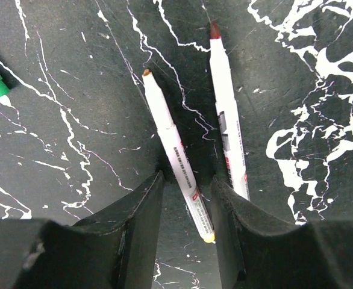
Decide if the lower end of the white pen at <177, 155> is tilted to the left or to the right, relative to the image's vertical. To the right.
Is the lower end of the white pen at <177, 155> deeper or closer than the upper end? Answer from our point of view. Deeper.
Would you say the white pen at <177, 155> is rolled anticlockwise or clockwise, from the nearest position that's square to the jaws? Anticlockwise.
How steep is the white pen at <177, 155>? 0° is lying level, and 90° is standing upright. 1 degree.
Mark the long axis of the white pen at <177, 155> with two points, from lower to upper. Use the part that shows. <211, 242> and <143, 70>
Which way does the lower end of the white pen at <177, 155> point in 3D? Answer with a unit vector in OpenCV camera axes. x=0.30, y=0.80, z=0.52
